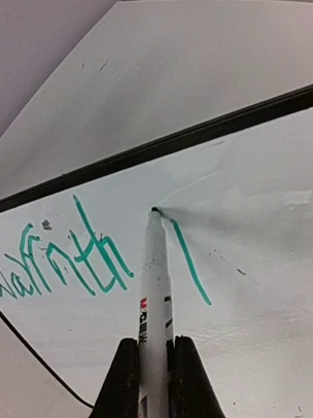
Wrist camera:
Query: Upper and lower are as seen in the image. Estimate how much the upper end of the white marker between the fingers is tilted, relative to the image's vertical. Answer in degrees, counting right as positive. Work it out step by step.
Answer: Ends: upper x=155, y=208; lower x=154, y=417
Result: 0
